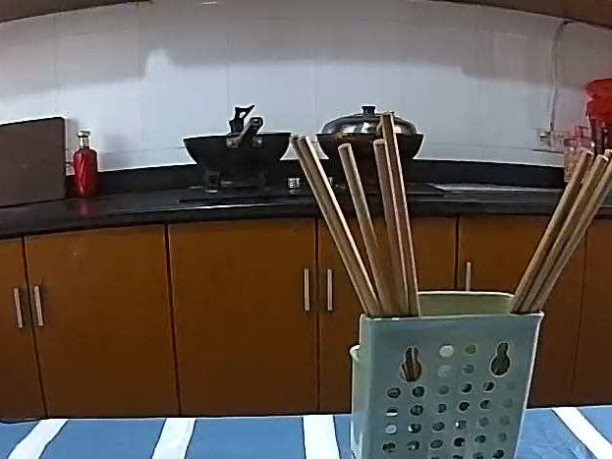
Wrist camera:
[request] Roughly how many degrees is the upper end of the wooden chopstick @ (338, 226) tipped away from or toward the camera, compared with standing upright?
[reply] toward by 7 degrees
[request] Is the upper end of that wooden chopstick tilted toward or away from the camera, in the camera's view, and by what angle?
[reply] toward by 13 degrees
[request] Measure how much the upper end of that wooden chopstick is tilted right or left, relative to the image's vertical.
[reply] left by 23 degrees
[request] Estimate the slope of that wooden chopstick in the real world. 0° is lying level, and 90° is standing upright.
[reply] 67 degrees
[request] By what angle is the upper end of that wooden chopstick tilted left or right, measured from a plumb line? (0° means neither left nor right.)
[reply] left by 22 degrees
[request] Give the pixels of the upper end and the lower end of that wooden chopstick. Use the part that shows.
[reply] (298, 134) and (375, 318)
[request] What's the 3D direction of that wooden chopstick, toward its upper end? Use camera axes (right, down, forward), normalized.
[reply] [-0.39, -0.90, -0.20]
